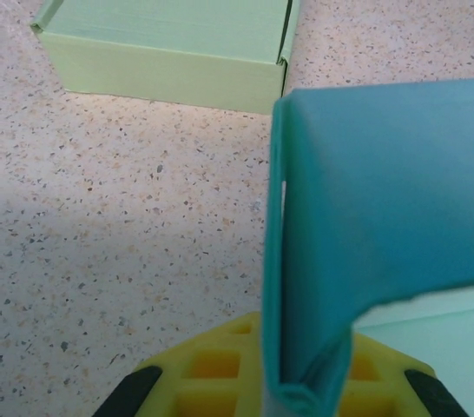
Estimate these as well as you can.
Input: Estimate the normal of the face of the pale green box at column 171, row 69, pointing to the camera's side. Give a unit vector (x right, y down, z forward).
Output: (-0.17, 0.84, -0.52)
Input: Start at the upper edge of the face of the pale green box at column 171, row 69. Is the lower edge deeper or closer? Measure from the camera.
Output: Deeper.
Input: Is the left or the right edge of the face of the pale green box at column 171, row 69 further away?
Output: Left.
